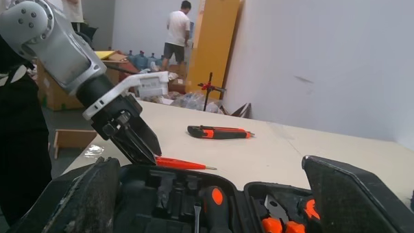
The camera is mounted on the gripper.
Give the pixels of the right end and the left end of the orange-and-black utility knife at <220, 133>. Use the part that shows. <254, 134> and <187, 131>
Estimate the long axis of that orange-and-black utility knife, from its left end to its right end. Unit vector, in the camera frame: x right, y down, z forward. [0.87, 0.06, 0.48]
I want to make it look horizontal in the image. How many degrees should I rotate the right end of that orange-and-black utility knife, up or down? turn it 2° up
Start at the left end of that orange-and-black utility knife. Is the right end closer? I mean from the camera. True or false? false
